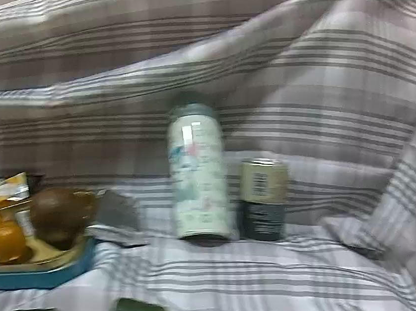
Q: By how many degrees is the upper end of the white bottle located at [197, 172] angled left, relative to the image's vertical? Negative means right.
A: 6
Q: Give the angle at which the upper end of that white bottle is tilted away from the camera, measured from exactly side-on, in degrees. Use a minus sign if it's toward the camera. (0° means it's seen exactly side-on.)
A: 26
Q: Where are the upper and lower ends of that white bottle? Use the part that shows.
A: [189, 101] and [203, 242]
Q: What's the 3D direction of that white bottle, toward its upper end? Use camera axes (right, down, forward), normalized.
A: (-0.09, -0.88, 0.46)
